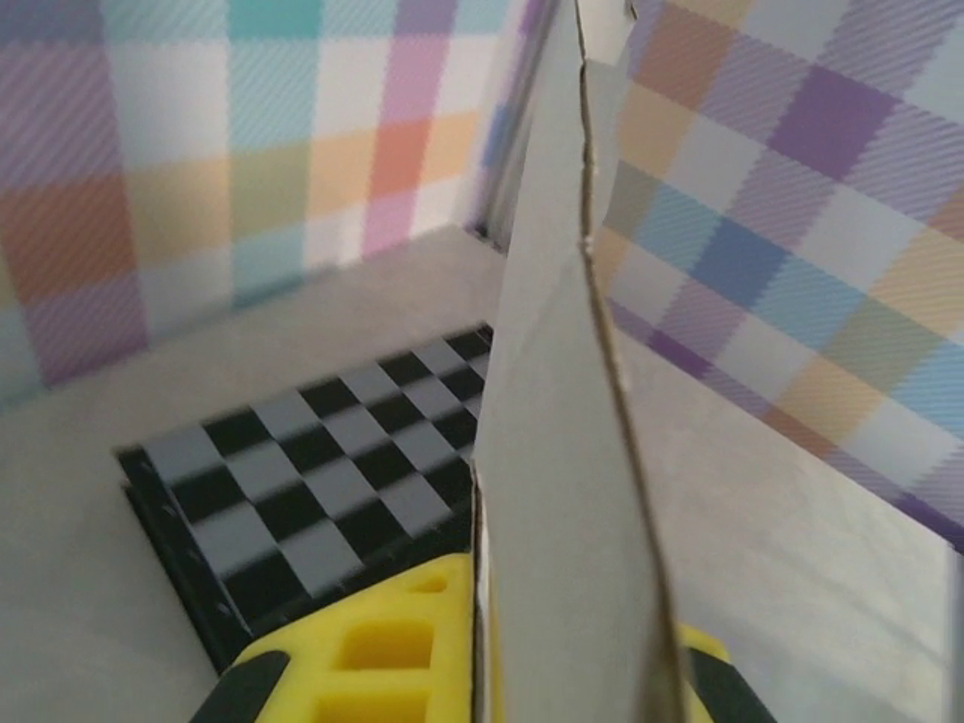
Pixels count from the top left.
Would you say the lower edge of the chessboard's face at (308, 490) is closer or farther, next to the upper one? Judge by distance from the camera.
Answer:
Closer
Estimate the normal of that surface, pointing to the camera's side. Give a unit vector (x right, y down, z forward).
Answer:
[0.27, -0.72, -0.64]
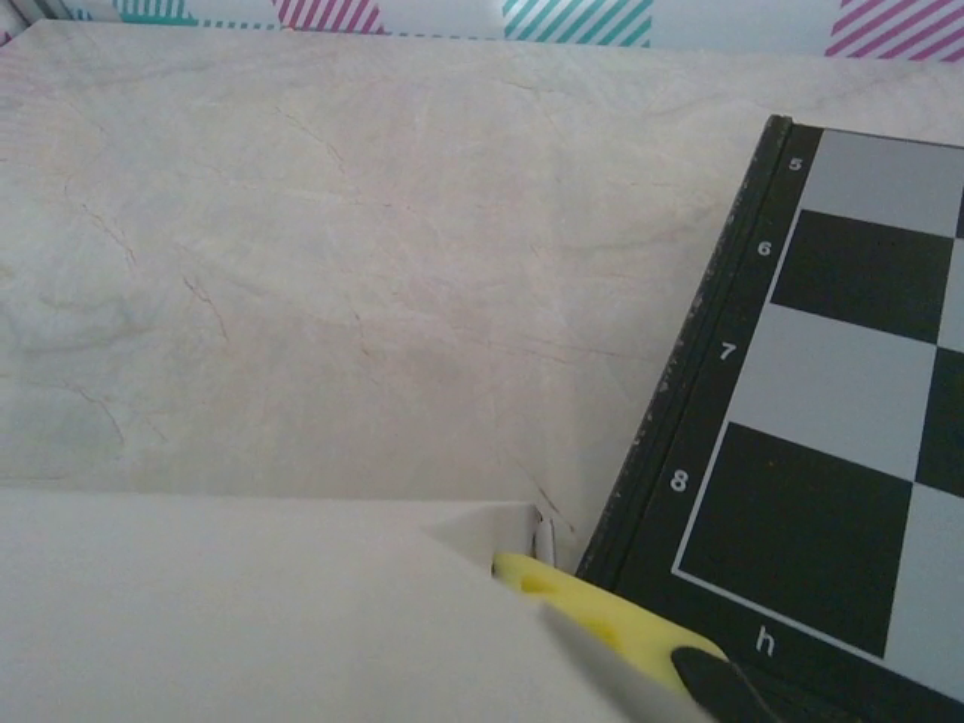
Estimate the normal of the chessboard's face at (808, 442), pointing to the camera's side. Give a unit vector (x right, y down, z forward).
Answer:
[-0.15, -0.55, -0.82]
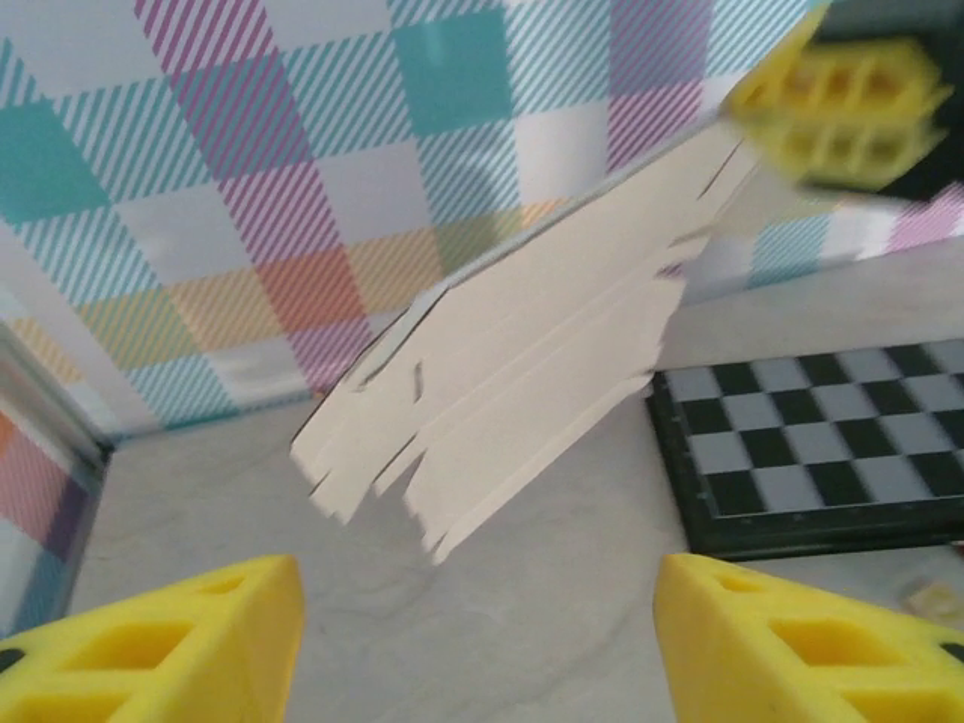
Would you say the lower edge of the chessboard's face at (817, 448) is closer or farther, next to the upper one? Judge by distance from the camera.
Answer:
Closer
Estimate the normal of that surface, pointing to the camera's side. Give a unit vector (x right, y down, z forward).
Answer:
[-0.12, -0.70, -0.70]
